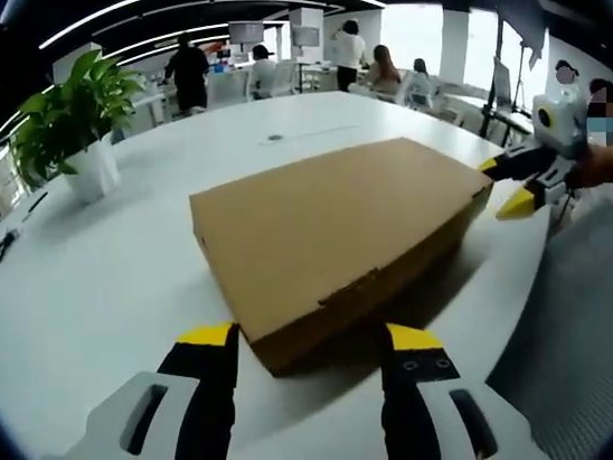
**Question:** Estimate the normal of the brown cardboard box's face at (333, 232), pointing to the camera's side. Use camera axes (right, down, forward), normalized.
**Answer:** x=-0.03, y=-0.74, z=-0.67

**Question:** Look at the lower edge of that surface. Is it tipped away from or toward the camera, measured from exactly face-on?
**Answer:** Toward

